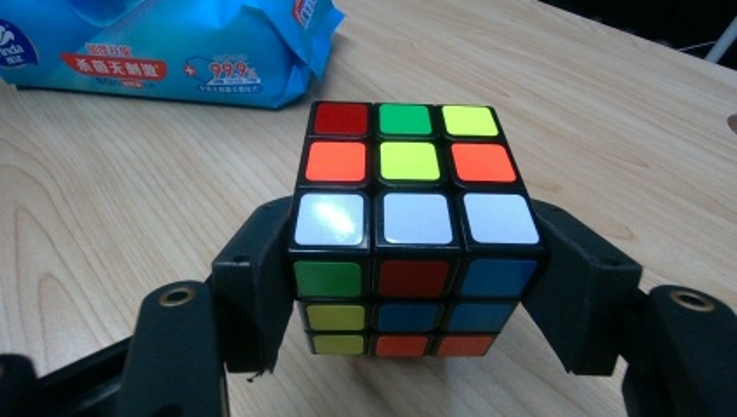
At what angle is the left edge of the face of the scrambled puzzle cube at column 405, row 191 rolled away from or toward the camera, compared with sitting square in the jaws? toward the camera by 2 deg
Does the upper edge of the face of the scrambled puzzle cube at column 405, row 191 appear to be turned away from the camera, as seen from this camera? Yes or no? yes
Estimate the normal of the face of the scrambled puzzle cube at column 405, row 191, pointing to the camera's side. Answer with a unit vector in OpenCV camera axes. [0.04, -0.62, -0.79]
